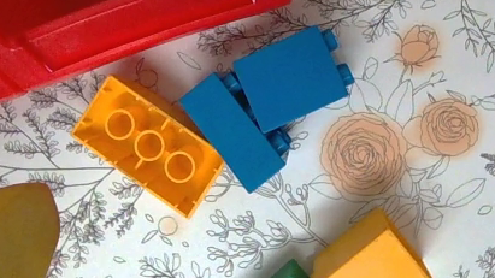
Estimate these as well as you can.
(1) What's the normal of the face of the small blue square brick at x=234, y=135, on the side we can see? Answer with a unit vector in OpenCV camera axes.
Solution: [-0.15, 0.16, -0.98]
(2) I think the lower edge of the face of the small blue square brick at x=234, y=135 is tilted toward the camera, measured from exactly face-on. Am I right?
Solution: No.
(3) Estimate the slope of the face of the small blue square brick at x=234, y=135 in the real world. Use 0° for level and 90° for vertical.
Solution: 1°.
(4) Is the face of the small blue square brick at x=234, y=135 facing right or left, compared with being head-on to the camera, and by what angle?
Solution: 10° left.
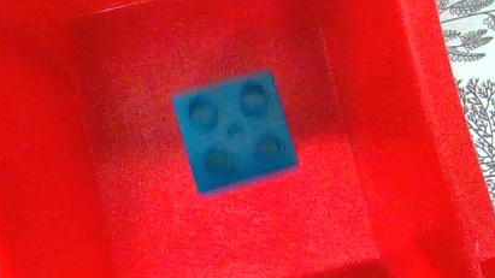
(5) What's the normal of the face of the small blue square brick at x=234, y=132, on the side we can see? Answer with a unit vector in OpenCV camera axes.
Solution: [0.03, -0.02, -1.00]
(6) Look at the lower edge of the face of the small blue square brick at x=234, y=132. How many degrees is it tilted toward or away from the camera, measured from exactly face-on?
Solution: 2° toward the camera.
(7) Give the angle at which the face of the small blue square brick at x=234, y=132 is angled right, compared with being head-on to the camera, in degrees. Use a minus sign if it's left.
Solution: 0
